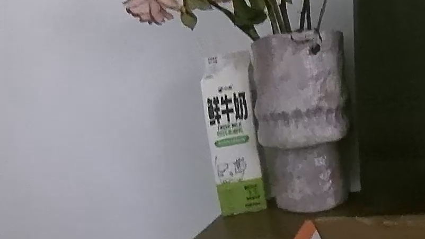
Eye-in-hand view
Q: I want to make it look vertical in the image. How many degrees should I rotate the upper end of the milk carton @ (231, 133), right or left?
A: turn it 7 degrees right
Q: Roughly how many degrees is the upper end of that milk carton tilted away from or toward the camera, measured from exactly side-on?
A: 5 degrees toward
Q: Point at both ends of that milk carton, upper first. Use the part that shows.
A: (224, 54) and (244, 212)
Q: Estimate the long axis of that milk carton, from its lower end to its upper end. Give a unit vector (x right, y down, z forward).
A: [-0.15, -0.99, -0.04]
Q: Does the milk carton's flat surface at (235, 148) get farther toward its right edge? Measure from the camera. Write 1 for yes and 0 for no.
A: 0
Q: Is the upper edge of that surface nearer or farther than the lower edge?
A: nearer
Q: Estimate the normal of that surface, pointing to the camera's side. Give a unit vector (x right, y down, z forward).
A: [-0.28, 0.09, -0.96]
